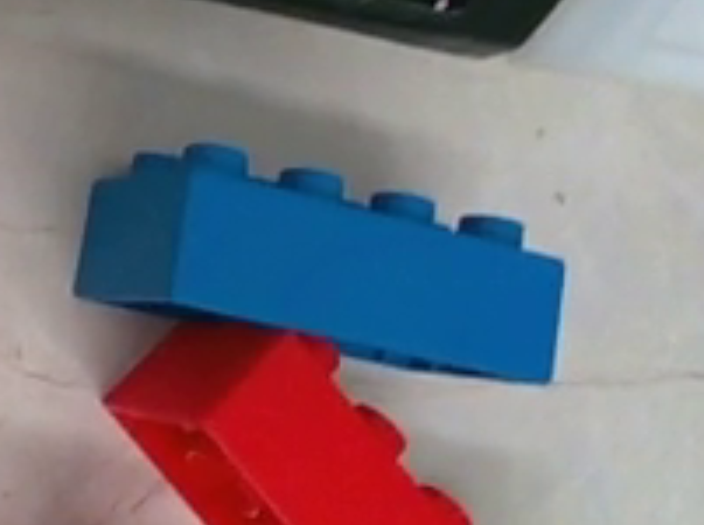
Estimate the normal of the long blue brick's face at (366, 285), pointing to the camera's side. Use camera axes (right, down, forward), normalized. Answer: (0.57, -0.01, -0.82)
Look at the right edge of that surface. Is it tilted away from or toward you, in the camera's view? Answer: away
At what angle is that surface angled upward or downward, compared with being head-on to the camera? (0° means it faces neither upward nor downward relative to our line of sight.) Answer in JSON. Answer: {"direction": "none", "degrees": 0}
